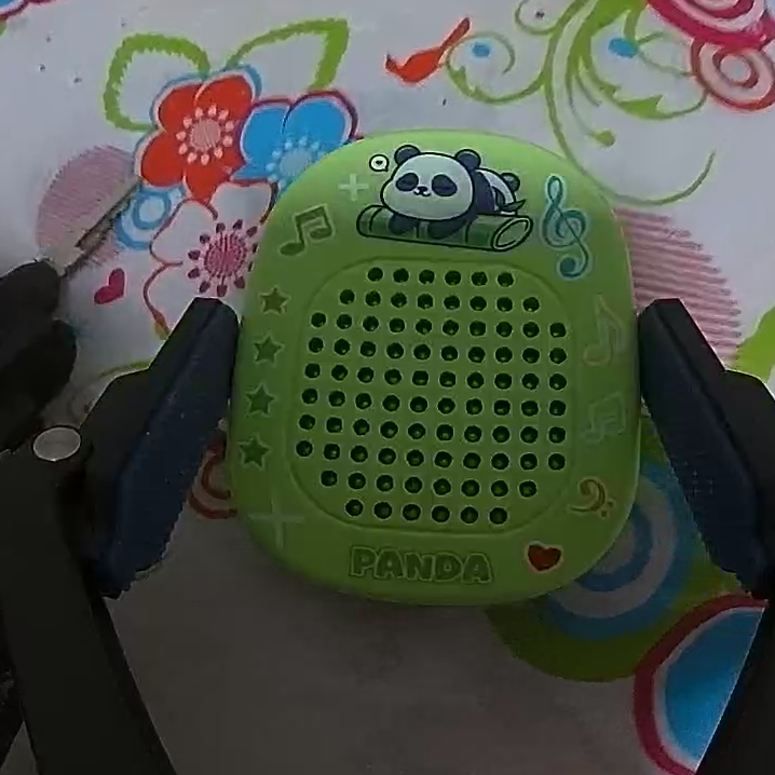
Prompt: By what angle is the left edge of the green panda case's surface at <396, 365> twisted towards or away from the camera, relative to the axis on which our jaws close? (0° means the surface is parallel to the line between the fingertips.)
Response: 2 deg away from the camera

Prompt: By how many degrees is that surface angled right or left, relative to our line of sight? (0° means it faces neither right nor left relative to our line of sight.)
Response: 5 deg left

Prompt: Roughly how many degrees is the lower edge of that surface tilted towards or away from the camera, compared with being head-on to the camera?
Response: 13 deg towards the camera

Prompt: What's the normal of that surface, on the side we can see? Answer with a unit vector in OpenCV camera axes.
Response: (-0.10, -0.19, -0.98)

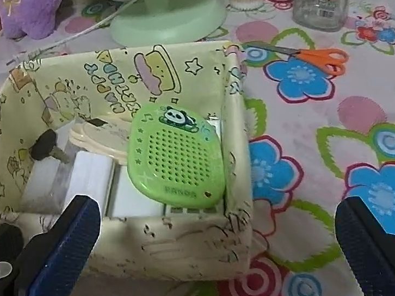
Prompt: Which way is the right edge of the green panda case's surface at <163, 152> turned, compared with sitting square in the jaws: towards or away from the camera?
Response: Away from the camera

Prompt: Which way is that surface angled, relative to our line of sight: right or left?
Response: Right

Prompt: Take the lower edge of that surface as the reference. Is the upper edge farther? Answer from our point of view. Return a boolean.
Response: True

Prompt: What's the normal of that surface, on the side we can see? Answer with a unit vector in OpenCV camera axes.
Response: (0.40, -0.61, -0.68)

